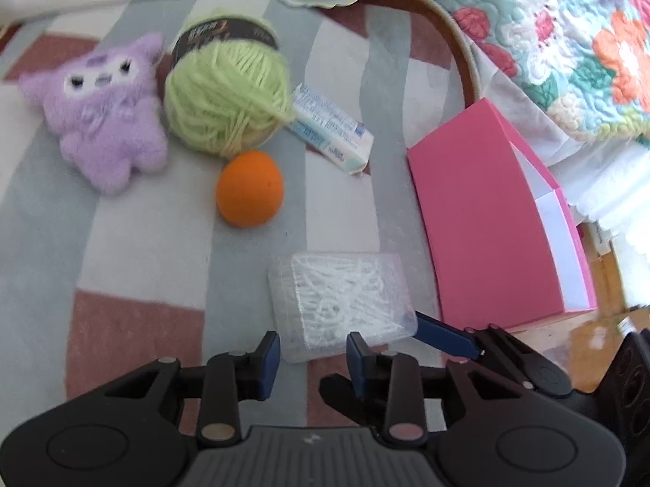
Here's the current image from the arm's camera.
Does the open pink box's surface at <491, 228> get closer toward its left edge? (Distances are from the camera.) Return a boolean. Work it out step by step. Normal (right, down, forward): [-0.83, -0.10, -0.55]
Result: false
